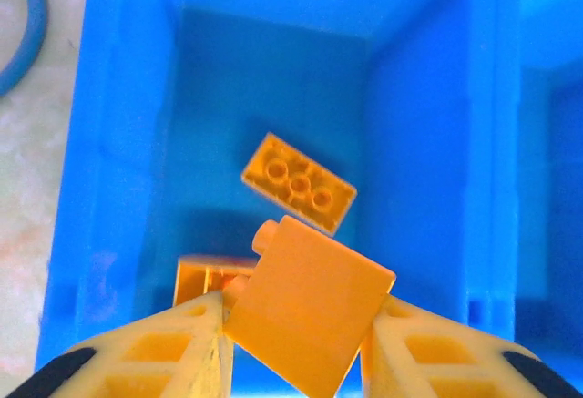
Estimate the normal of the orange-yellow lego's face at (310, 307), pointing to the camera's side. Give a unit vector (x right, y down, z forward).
[-0.10, -0.19, -0.98]
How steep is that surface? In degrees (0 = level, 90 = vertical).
19 degrees
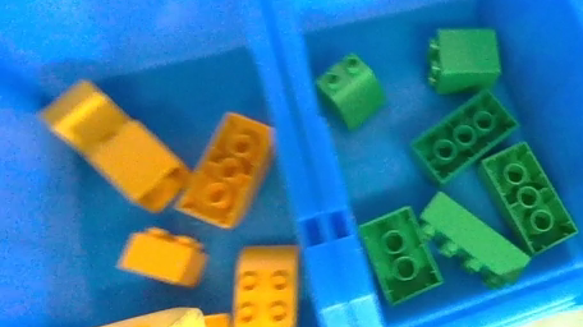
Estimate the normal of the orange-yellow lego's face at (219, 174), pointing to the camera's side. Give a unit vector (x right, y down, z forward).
[-0.04, -0.18, -0.98]
